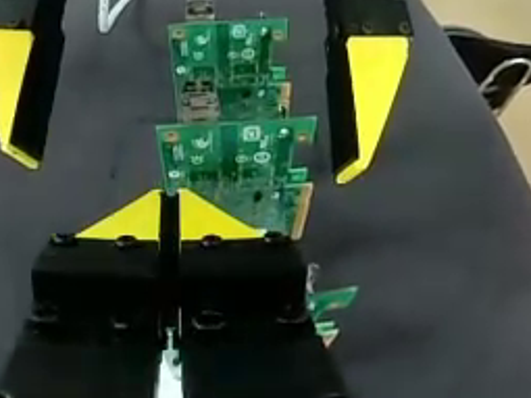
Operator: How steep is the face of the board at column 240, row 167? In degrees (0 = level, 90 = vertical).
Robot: 85 degrees
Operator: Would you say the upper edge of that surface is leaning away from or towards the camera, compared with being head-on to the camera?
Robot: Towards the camera
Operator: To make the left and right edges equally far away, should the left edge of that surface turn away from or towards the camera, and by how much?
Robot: Turn it 6 degrees away from the camera
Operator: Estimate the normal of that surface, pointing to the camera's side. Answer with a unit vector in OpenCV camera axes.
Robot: x=0.12, y=0.76, z=-0.64
